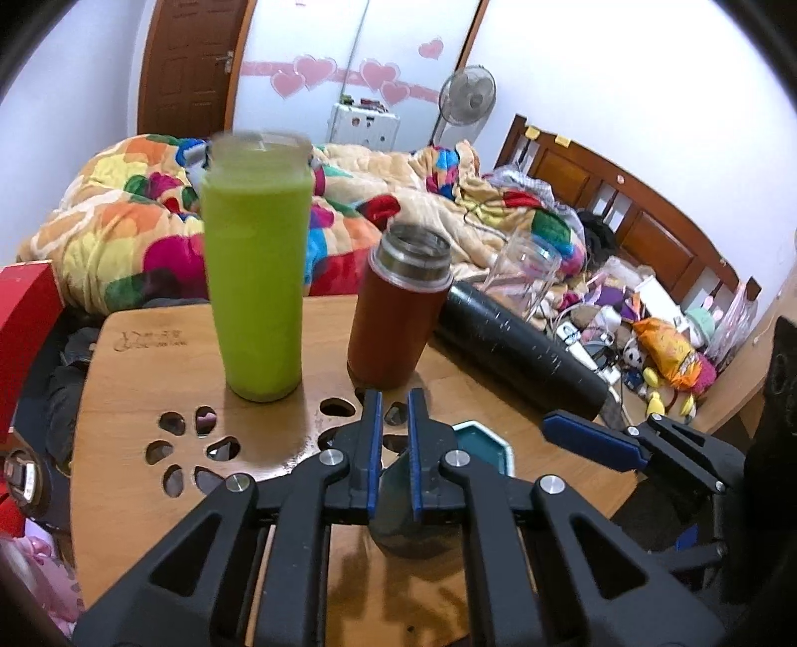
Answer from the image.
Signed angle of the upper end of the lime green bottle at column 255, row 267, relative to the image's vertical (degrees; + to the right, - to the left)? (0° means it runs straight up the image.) 1
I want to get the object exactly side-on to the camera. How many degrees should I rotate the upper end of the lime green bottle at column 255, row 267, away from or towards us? turn it away from us by 39°
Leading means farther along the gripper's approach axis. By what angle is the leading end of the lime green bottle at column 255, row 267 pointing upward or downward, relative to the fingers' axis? down by 66°
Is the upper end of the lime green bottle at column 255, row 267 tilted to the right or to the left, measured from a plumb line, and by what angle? right by 1°
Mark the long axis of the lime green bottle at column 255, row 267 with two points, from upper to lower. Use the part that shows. column 266, row 133 and column 264, row 401
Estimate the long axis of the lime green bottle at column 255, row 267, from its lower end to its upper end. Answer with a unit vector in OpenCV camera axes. (0.26, -0.75, -0.61)
